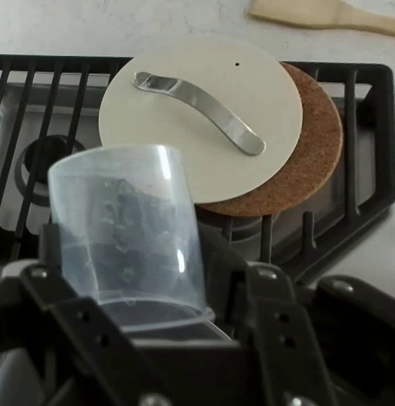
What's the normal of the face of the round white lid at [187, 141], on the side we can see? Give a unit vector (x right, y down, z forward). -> [0.09, -0.34, -0.94]
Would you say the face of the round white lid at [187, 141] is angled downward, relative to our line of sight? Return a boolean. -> False
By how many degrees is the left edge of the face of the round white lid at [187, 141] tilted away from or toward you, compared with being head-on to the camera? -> Toward by 4 degrees.
